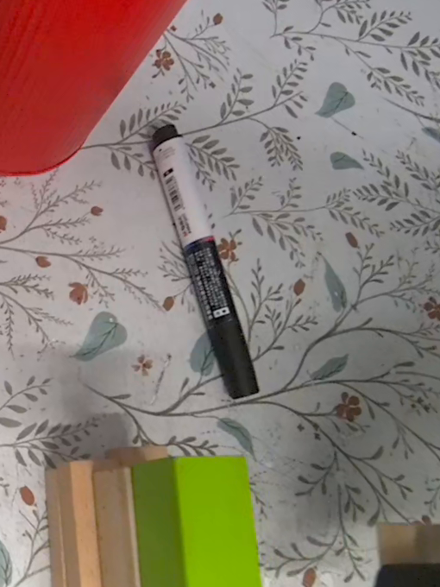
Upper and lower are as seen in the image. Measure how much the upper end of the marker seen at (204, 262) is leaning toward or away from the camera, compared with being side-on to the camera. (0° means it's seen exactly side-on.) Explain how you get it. Ends: upper (162, 126); lower (245, 396)
Axis, lower to upper (right, down, forward): (-0.31, -0.94, 0.14)
Result: 12° away from the camera
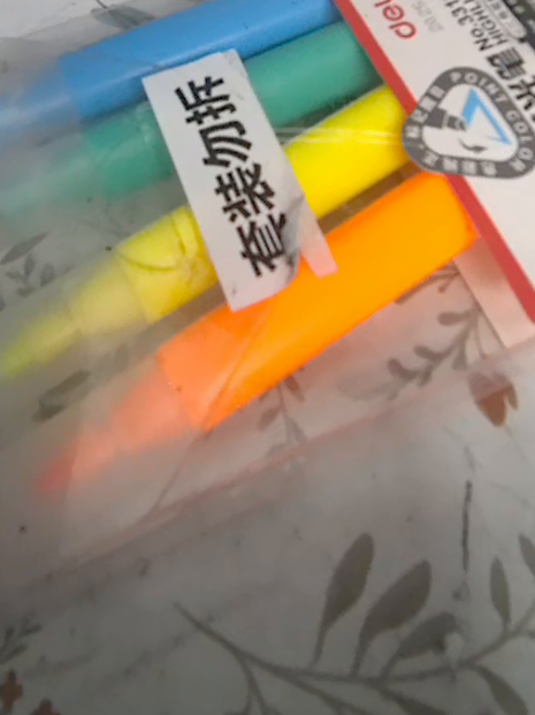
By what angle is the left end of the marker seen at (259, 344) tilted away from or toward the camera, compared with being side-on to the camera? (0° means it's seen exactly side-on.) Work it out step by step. Ends: left (39, 488); right (465, 208)
Axis, right to left (right, down, forward): (-0.85, 0.51, -0.14)
Result: 9° toward the camera
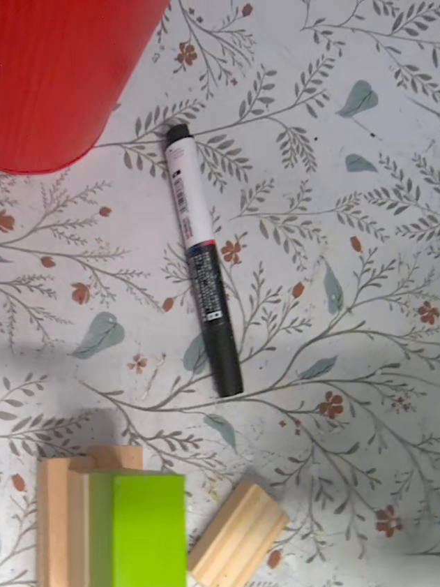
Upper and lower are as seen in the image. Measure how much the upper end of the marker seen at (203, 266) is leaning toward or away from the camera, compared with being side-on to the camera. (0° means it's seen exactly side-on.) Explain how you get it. Ends: upper (175, 124); lower (229, 396)
Axis, lower to upper (right, down, forward): (-0.24, -0.96, 0.13)
Result: 11° away from the camera
